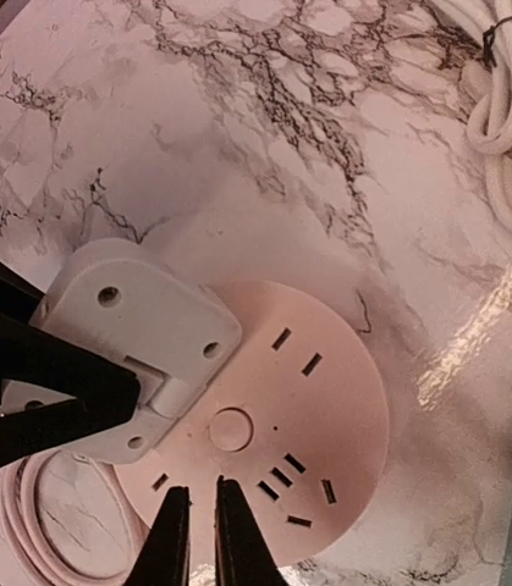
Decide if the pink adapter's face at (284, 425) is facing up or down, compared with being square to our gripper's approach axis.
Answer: up
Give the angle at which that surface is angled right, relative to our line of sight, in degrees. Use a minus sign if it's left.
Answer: -13
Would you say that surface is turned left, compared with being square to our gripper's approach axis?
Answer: yes
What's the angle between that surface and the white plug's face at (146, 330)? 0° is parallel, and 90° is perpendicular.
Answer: 60 deg
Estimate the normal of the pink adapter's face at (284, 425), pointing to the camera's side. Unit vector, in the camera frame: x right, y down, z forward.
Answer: [-0.30, -0.19, -0.94]
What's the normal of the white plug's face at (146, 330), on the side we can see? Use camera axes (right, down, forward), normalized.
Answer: [0.47, 0.44, -0.77]
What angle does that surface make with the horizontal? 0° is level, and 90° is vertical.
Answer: 60 deg
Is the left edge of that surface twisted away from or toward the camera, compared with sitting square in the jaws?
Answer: toward the camera
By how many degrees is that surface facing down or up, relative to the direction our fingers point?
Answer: 2 deg down
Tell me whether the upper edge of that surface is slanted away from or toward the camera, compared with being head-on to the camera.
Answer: toward the camera
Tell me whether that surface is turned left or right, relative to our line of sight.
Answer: right
